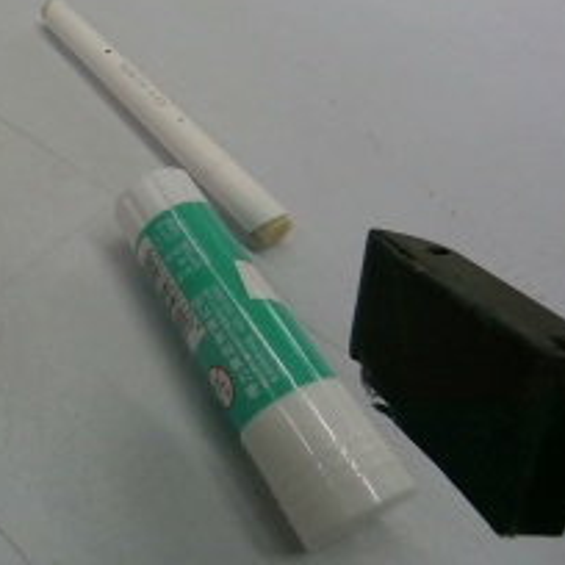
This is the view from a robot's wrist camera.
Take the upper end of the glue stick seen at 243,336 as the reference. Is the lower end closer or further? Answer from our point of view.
closer
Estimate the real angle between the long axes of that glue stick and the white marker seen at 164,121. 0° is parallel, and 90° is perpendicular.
6 deg
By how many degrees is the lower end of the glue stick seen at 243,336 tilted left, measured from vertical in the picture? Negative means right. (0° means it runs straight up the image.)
-34
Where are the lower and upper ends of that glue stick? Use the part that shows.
368,522 and 138,180
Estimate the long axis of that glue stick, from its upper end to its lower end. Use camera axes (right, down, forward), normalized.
[0.55, 0.75, -0.36]
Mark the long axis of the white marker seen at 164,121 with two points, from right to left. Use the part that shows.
281,237 and 45,4
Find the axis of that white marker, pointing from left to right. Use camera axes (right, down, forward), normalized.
[0.64, 0.70, -0.32]
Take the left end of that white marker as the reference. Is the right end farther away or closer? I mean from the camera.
closer
